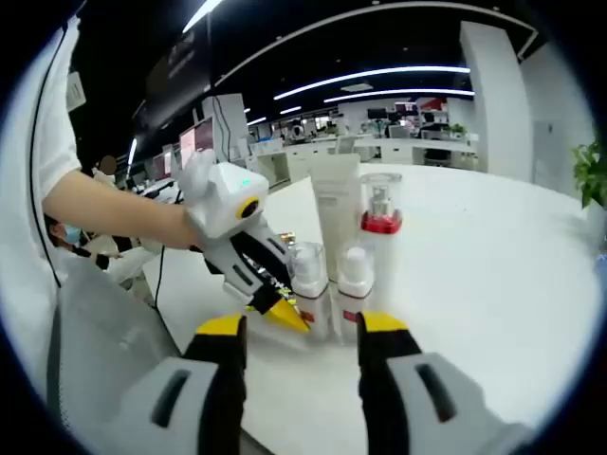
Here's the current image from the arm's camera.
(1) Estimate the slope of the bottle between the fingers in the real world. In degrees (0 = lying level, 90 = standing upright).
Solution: 85°.
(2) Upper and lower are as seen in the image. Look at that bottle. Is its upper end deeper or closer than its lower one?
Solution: Closer.
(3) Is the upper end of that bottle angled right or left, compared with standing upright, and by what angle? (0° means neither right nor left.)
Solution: Right by 2°.
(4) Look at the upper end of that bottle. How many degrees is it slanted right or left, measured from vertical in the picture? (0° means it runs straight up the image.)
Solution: Left by 8°.
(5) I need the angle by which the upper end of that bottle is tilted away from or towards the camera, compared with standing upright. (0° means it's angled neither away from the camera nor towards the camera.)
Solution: Away by 4°.
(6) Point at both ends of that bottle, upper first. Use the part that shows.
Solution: 305,241 and 320,341
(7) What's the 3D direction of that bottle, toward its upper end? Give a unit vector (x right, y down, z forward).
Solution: [-0.14, -0.92, -0.37]
